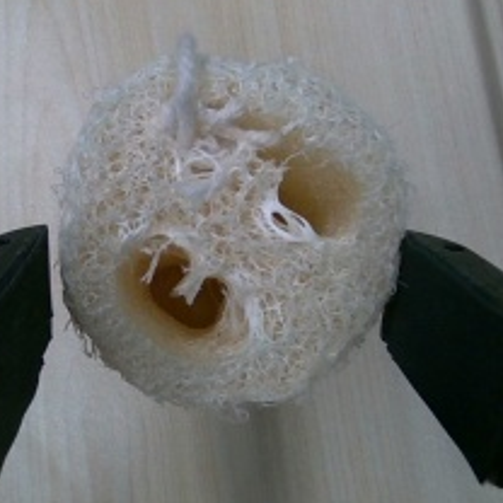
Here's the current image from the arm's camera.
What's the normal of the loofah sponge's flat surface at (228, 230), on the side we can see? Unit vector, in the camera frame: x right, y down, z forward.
(0.17, 0.13, -0.98)
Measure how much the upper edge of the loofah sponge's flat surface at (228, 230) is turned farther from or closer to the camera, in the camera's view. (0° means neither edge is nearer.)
closer by 5 degrees
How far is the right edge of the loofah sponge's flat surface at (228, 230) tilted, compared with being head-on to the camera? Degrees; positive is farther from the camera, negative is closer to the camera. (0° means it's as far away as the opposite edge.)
8
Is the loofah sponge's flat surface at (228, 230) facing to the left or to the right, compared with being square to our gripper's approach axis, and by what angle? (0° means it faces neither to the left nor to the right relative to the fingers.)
0 degrees
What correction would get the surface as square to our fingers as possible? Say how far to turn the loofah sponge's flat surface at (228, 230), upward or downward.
turn it down by 13 degrees
